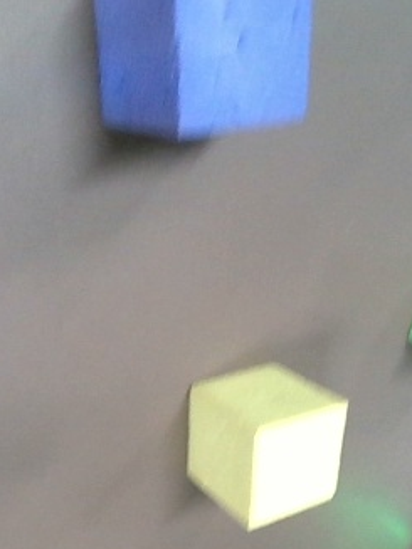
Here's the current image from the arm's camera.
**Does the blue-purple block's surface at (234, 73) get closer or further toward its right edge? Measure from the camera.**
further

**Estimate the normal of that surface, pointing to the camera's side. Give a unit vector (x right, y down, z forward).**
x=0.54, y=0.25, z=-0.80

